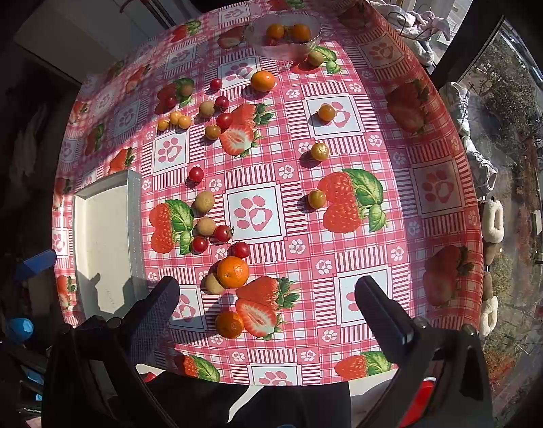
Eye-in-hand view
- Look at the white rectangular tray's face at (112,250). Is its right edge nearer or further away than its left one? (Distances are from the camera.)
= nearer
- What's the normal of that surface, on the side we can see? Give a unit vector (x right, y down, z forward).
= [-0.16, -0.11, -0.98]
